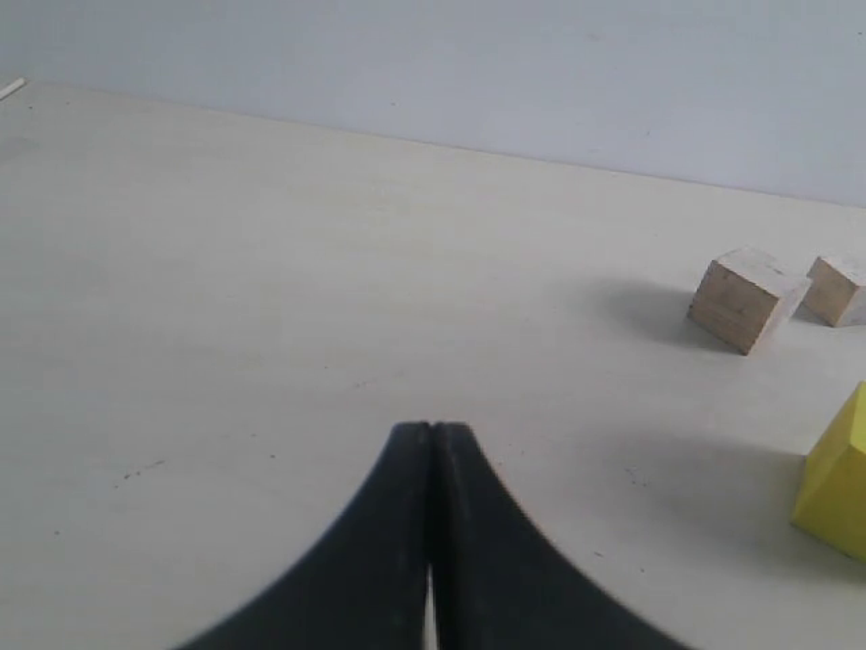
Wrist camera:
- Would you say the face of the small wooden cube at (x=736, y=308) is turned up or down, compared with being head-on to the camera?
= Down
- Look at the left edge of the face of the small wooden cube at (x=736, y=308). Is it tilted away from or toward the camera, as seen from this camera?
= Away from the camera
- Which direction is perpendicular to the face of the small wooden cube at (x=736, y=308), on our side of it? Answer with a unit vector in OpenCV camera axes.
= [-0.77, 0.31, -0.56]
